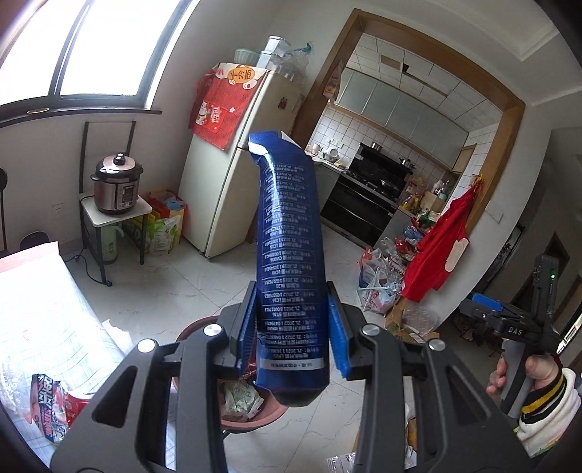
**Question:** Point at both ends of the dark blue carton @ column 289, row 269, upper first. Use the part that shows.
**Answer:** column 286, row 130 and column 292, row 407

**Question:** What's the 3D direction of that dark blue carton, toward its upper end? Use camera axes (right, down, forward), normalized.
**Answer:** [-0.02, -0.94, 0.35]

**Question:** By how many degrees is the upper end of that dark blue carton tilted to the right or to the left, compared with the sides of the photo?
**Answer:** 1° left

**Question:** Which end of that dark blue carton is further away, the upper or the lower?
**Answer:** upper

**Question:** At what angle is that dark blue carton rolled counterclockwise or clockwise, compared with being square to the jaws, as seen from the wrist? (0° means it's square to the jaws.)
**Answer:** 2° CCW

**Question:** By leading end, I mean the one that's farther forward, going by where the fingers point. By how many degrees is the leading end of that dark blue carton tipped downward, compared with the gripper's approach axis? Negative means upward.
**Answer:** -53

